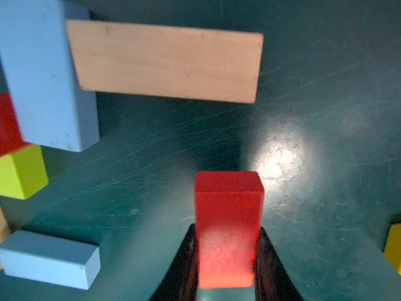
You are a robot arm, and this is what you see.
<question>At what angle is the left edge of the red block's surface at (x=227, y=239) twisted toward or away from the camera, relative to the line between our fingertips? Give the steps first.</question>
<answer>Normal (right, down, forward): x=-0.09, y=0.36, z=-0.93
Line between the fingertips: x=0.99, y=0.01, z=-0.11
Result: Toward the camera by 1°.</answer>
